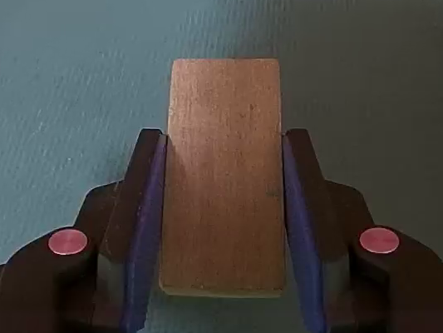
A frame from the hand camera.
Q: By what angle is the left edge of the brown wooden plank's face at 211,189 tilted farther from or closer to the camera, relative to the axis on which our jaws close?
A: 3 degrees farther.
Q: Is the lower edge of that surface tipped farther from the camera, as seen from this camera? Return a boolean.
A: False
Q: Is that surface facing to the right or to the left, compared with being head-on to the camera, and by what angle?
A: 4 degrees left.
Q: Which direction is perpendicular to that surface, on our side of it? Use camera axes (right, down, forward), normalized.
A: [-0.04, -0.33, -0.94]
